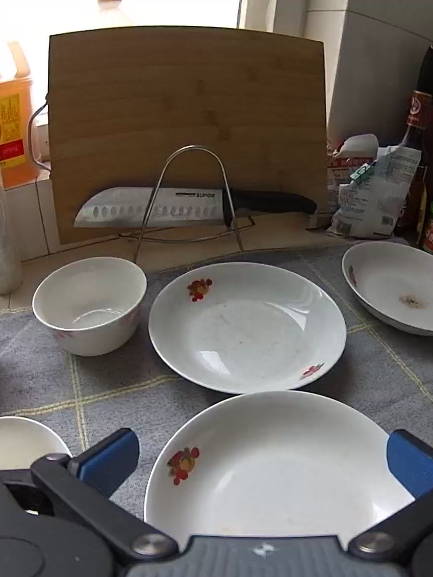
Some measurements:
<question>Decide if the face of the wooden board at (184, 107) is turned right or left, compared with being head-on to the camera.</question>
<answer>right</answer>
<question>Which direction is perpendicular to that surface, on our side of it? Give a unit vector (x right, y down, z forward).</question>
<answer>[0.34, 0.27, -0.90]</answer>
